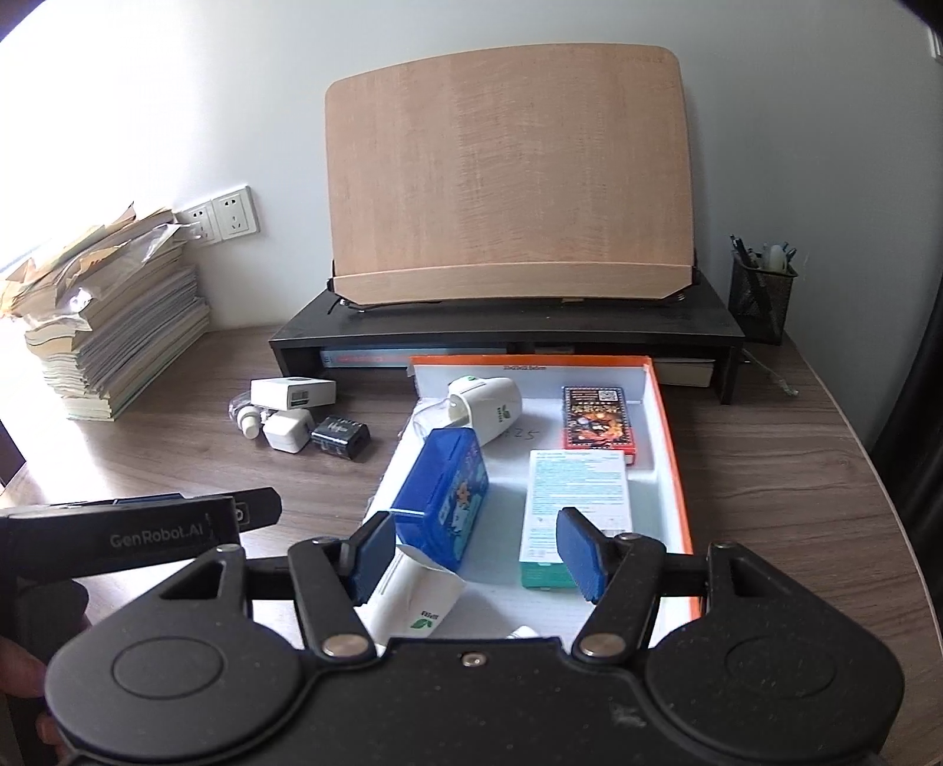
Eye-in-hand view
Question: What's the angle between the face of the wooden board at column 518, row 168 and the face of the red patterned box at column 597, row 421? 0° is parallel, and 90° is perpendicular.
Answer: 74°

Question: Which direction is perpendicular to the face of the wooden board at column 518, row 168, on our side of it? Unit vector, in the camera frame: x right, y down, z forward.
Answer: [-0.24, 0.32, -0.92]

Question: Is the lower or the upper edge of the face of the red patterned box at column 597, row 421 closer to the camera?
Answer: lower

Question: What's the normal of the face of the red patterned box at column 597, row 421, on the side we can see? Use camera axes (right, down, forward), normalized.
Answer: [-0.12, -0.83, -0.55]

